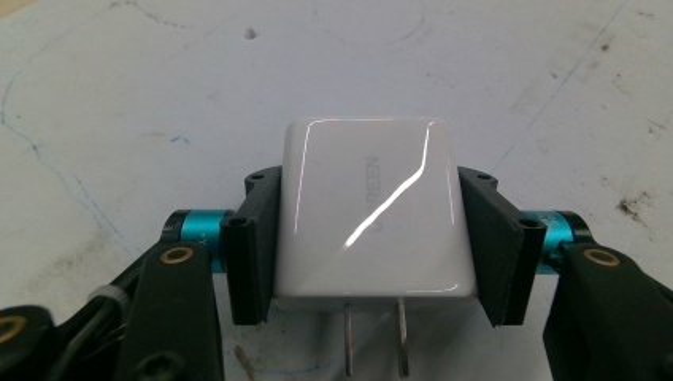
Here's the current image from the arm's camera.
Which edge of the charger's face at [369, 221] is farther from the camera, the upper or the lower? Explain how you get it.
Normal (right, down, forward): x=-0.01, y=-0.41, z=-0.91
Result: the upper edge
